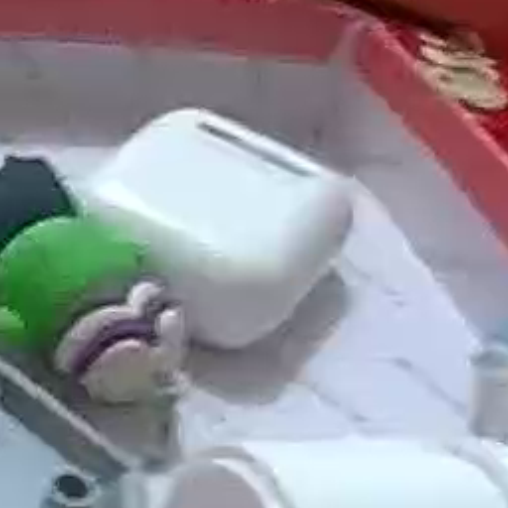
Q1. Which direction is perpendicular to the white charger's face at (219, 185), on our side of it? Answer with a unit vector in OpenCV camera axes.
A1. (0.30, -0.76, -0.57)

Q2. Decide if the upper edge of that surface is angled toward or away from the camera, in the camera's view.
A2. Away.

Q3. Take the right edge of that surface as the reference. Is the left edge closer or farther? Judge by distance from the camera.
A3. Closer.

